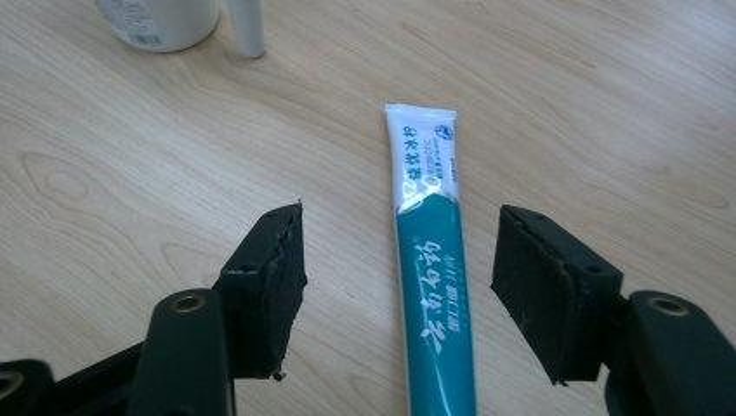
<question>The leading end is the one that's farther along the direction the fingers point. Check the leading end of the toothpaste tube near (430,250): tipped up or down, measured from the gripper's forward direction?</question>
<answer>Up.</answer>
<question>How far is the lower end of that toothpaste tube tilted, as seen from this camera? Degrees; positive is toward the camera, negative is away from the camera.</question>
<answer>24</answer>
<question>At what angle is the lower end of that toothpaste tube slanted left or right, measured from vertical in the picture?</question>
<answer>Right by 4 deg.</answer>
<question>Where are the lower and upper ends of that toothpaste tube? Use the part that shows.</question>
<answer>(442,415) and (419,101)</answer>
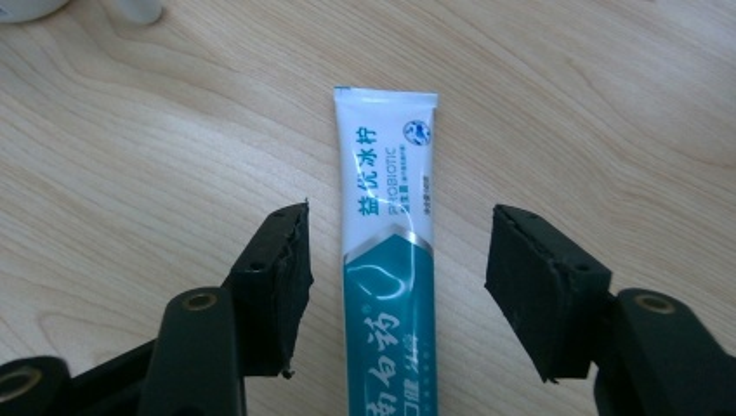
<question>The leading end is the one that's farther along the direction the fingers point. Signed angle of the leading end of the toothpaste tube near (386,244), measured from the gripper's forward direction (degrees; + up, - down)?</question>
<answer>56</answer>
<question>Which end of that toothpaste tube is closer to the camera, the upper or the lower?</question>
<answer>Lower.</answer>
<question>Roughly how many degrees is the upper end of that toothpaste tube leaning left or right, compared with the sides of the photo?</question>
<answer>Left by 1 deg.</answer>
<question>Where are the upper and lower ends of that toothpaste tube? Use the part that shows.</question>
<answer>(383,85) and (389,415)</answer>
